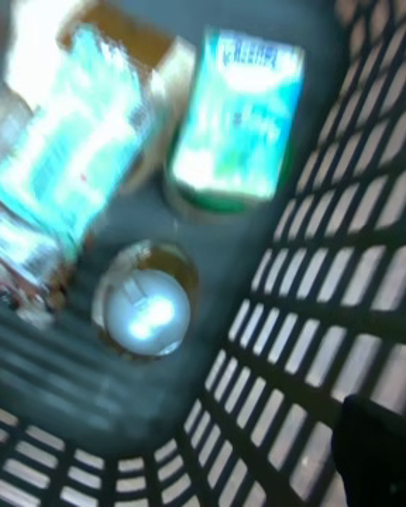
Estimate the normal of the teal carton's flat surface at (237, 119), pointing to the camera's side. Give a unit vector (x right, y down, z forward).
(0.06, 0.03, -1.00)
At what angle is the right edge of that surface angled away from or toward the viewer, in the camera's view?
Away from the viewer by 7°.
